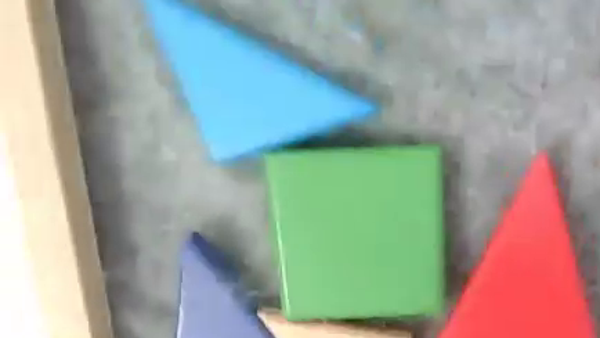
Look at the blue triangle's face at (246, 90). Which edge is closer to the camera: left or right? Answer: Right.
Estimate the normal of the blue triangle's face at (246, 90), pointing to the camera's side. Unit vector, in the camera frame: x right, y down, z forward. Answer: (-0.21, 0.17, -0.96)
